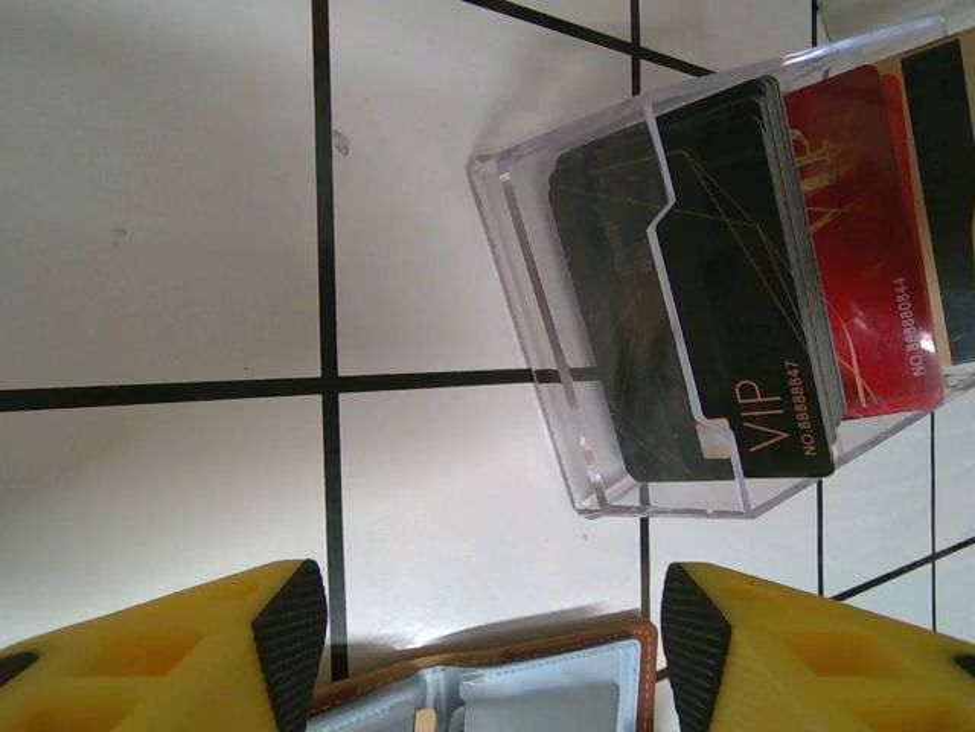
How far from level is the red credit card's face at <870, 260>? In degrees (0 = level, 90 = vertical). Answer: 35°
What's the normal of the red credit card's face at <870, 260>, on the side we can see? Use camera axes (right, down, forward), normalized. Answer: (-0.06, 0.01, -1.00)
